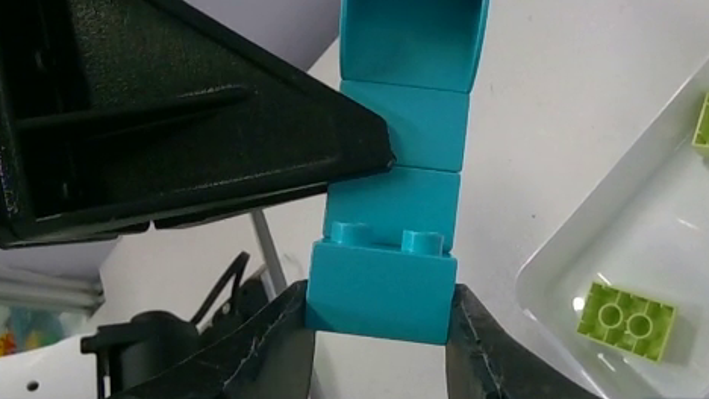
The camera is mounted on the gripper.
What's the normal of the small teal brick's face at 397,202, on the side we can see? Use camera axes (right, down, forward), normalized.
[-0.03, -0.01, -1.00]

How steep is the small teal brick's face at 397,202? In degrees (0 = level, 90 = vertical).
46 degrees

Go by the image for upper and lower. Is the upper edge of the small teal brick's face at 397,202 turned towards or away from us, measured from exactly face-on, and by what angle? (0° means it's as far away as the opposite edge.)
0 degrees

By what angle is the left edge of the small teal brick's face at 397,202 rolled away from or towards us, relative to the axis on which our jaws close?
3 degrees towards us

